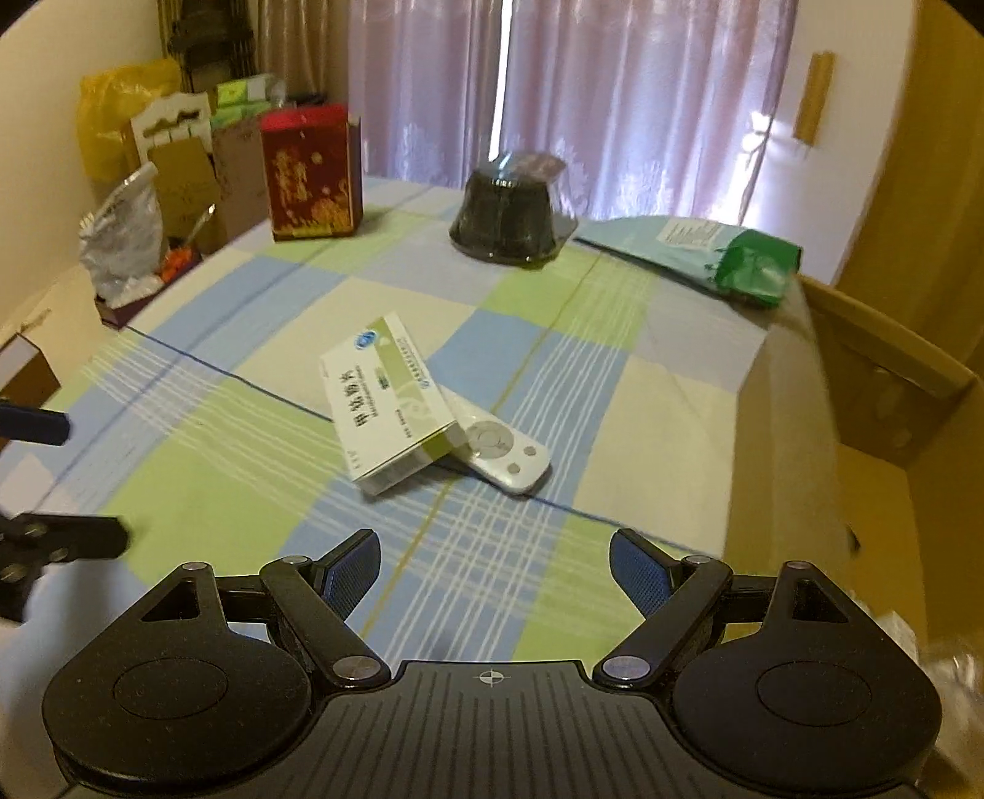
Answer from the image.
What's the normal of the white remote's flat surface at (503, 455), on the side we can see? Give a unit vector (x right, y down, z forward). (0.06, -0.67, -0.74)
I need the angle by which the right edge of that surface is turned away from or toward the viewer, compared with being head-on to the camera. 6° away from the viewer.
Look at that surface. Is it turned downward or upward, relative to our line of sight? Upward.
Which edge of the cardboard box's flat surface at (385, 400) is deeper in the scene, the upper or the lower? The upper edge.
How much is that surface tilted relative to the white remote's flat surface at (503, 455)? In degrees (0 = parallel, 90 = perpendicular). 19°.
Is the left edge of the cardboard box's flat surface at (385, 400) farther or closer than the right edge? Farther.
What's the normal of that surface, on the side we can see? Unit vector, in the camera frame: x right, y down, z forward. (-0.26, -0.56, -0.79)
